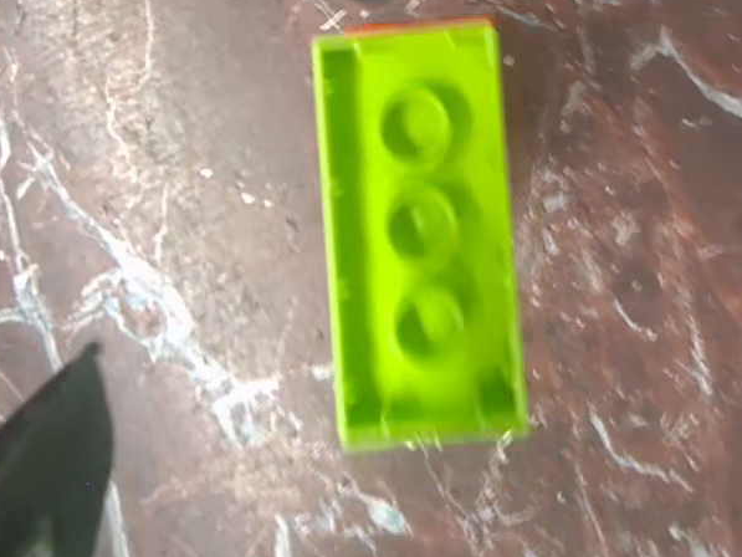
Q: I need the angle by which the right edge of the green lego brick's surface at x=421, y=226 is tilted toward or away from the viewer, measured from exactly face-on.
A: 3 degrees toward
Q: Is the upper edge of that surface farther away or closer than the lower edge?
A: closer
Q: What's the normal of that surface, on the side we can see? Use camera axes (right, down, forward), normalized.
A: [-0.11, 0.30, -0.95]
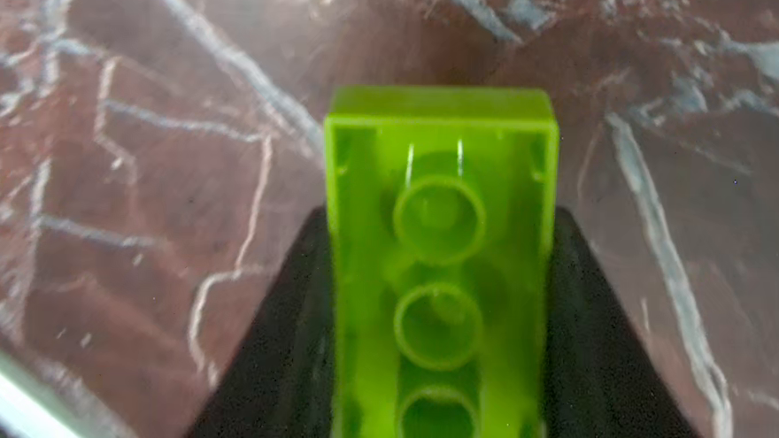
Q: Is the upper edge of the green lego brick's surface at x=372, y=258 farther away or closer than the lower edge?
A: closer
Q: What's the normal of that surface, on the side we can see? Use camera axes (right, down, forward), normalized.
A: [-0.11, 0.55, -0.82]
